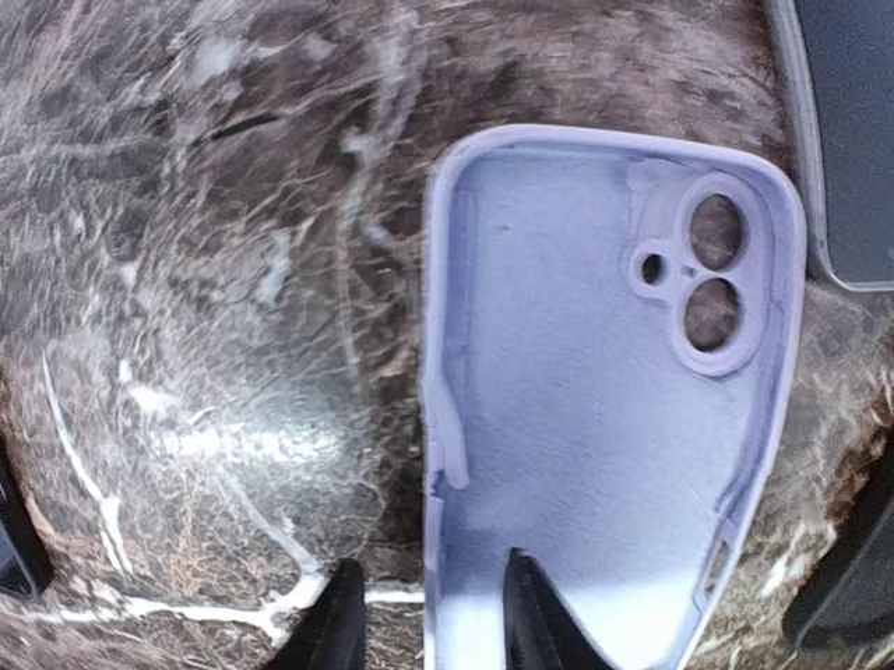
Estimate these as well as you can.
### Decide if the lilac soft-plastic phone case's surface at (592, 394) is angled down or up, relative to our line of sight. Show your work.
Normal (right, down, forward): (0.00, 0.22, -0.98)
Result: Down.

